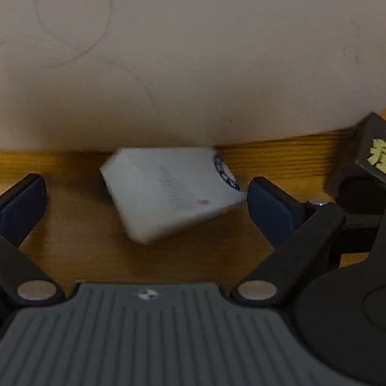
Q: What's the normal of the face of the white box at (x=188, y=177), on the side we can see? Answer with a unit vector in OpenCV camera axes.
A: (0.35, -0.63, -0.69)
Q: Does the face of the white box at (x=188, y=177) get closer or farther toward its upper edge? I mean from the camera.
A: farther
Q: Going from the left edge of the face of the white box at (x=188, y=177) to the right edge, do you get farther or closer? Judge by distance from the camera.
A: farther
